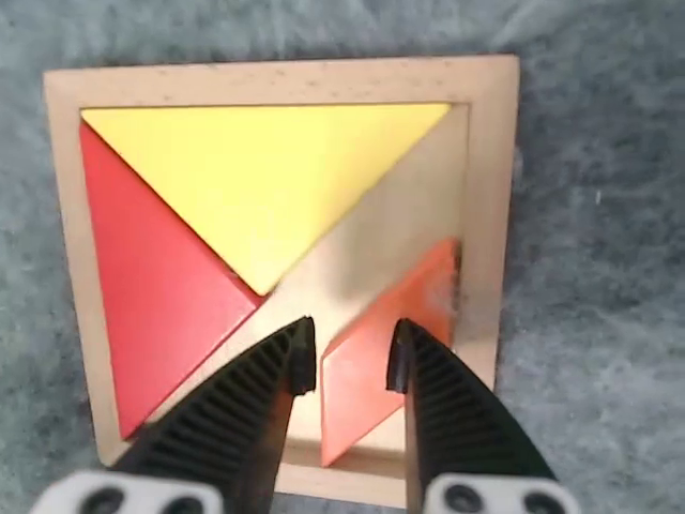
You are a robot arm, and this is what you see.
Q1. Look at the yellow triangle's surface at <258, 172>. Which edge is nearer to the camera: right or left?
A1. the right edge

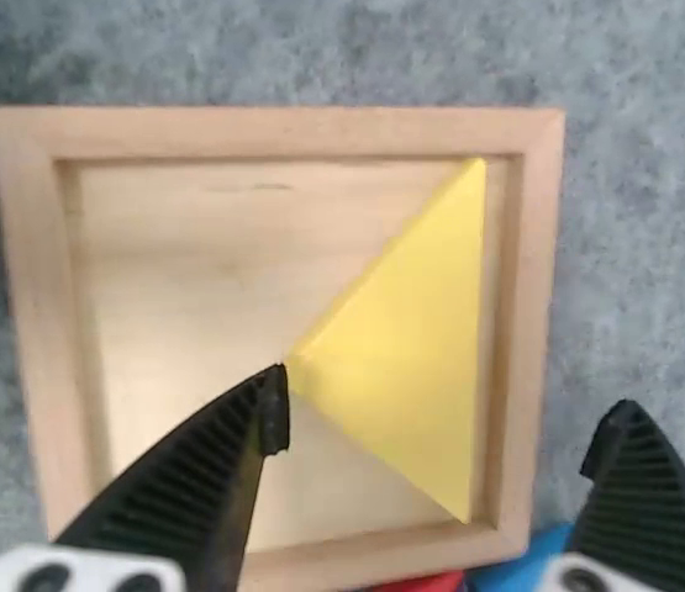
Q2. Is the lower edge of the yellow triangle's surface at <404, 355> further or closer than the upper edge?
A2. further

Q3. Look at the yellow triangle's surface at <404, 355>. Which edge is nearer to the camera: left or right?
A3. the left edge

